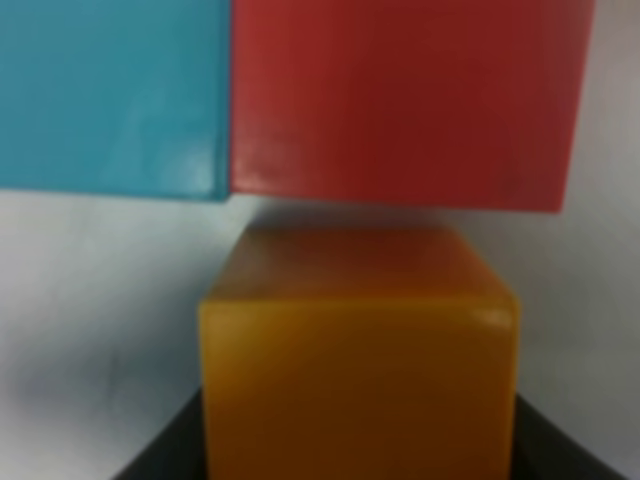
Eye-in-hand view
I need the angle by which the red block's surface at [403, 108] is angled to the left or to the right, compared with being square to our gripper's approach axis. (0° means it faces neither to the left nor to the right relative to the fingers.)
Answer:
2 degrees left
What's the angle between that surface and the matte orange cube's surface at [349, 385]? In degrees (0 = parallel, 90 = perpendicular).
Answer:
8 degrees
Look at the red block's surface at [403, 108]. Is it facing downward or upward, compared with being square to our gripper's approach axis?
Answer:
up
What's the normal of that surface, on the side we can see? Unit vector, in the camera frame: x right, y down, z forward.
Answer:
[0.00, 0.20, -0.98]
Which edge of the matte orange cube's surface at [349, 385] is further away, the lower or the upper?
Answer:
lower
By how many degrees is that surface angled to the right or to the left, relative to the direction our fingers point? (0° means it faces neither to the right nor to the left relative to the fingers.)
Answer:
3 degrees left
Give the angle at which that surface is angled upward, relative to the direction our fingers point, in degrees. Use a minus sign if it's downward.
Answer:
3
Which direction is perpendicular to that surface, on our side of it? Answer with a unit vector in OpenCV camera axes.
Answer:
[-0.02, 0.34, -0.94]
